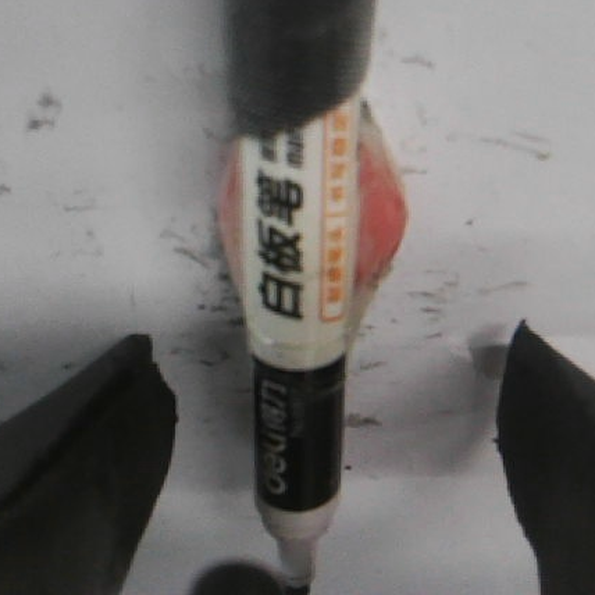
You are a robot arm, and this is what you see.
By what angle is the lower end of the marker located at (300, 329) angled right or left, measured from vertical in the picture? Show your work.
Ends: lower (299, 592); upper (301, 95)
Result: 0 degrees
